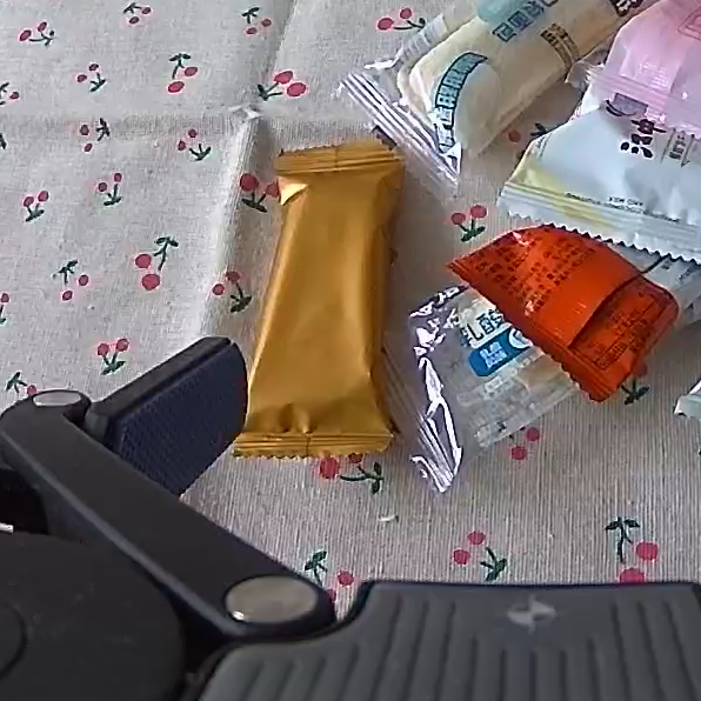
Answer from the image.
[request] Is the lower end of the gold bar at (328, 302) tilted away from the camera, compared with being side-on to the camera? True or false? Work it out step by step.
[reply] Ends: lower (311, 469); upper (350, 135)
Axis, upper to lower (right, down, forward): x=-0.09, y=0.89, z=-0.44
Result: False
